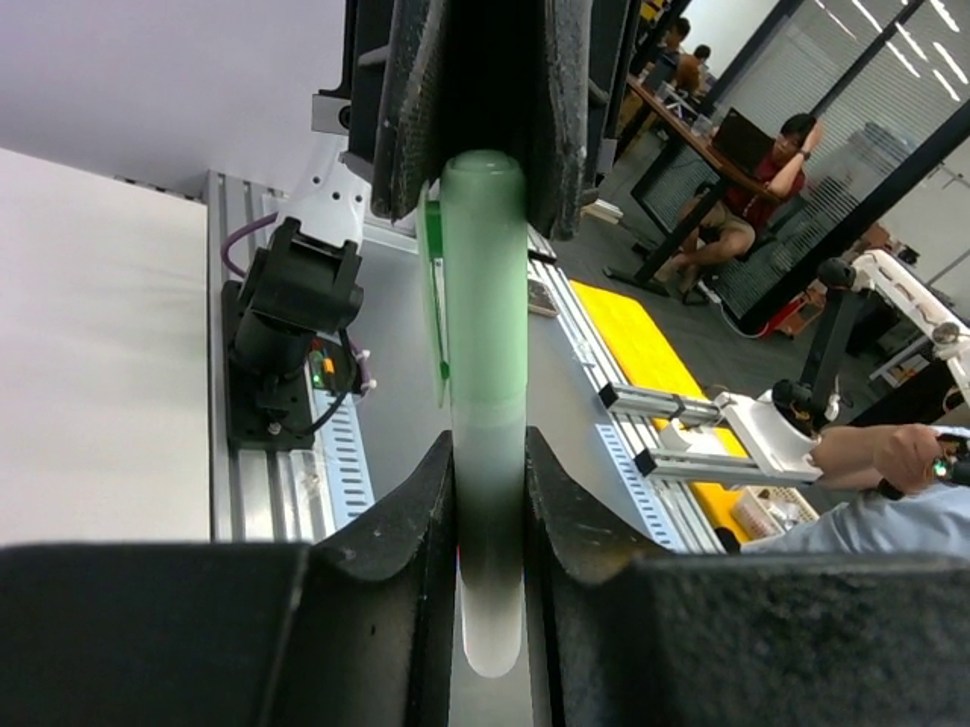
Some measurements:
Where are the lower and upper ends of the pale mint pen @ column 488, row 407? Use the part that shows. column 494, row 676 and column 483, row 151
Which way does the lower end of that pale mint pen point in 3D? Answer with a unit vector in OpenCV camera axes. x=0.02, y=0.89, z=0.46
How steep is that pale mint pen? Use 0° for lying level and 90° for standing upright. 56 degrees.
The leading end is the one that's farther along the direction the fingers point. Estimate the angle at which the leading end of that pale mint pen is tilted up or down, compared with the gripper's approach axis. 68 degrees up.
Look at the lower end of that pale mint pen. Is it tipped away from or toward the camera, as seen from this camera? Away from the camera.
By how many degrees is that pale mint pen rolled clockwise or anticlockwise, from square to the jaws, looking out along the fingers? 0 degrees.
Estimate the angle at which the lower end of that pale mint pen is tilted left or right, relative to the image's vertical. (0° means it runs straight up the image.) 1 degree right.
